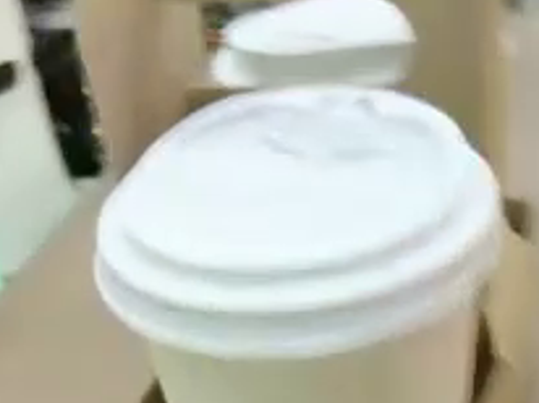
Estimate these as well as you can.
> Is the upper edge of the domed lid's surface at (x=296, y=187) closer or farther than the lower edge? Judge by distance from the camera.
Farther
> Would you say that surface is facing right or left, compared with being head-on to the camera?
Left
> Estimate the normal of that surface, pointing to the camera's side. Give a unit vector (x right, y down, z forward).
x=-0.15, y=-0.76, z=-0.63
